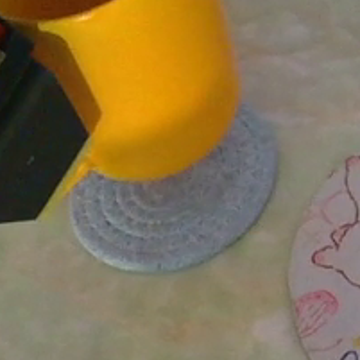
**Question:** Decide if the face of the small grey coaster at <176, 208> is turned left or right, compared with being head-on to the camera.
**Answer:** Left

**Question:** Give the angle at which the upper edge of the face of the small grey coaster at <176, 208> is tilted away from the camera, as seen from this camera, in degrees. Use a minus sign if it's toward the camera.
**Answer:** 37

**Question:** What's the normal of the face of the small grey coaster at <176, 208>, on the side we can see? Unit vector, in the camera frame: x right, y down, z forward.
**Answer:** [-0.28, -0.60, -0.75]

